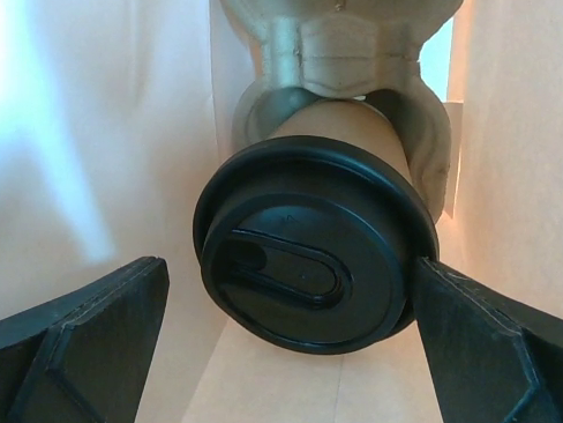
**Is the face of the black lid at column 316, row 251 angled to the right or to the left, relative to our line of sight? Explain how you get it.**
Normal (right, down, forward): [-0.29, 0.48, -0.83]
Result: Left

